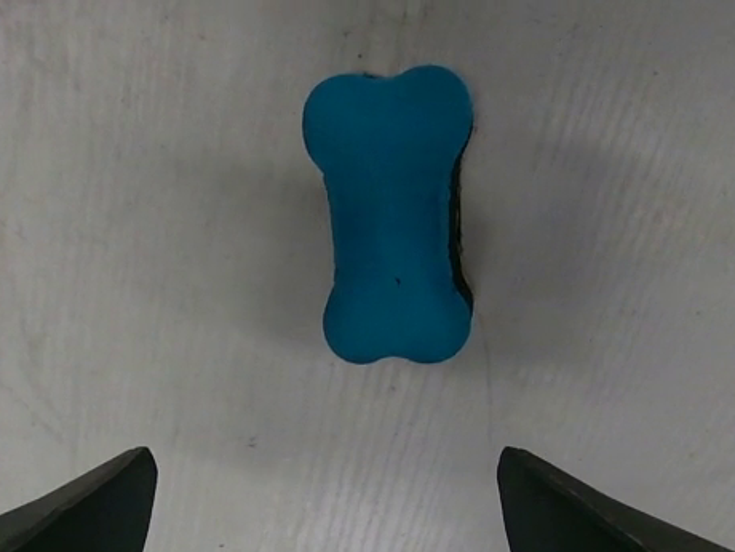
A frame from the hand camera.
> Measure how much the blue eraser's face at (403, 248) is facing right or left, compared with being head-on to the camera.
0°
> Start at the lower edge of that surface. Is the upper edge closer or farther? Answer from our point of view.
Closer
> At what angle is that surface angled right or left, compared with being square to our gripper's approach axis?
Left by 7°
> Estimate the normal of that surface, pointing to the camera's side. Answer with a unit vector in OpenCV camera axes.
[-0.06, 0.25, -0.97]
